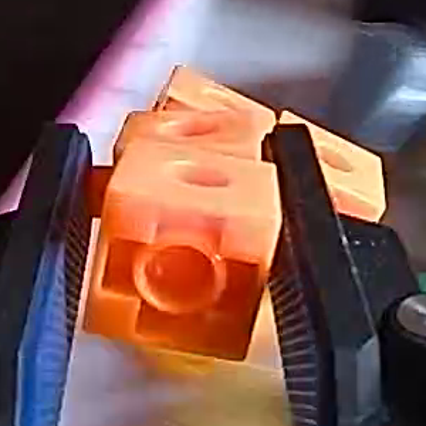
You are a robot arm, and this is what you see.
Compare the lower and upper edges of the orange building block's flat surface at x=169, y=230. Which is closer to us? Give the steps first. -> Normal (right, down, forward): (-0.11, 0.35, -0.93)
Result: the upper edge
